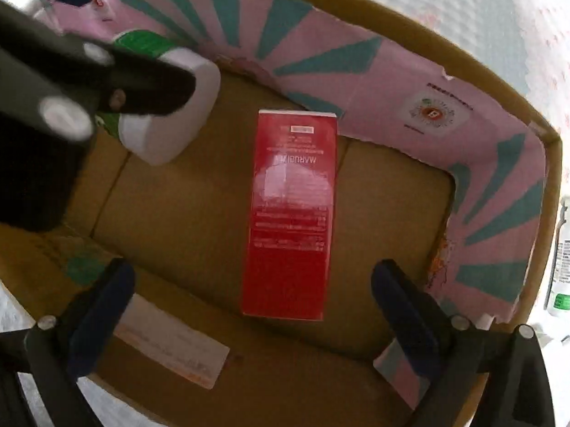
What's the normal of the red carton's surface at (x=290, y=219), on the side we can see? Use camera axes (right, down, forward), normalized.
(-0.02, -0.03, -1.00)

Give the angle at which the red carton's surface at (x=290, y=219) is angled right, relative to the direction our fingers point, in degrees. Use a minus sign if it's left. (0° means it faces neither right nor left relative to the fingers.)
-9

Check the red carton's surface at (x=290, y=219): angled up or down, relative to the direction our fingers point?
up

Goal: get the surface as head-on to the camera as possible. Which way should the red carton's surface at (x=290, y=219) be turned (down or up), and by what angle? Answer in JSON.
{"turn": "down", "degrees": 1}

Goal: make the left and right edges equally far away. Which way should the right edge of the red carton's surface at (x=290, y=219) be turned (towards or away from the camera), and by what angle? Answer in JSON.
{"turn": "none", "degrees": 0}

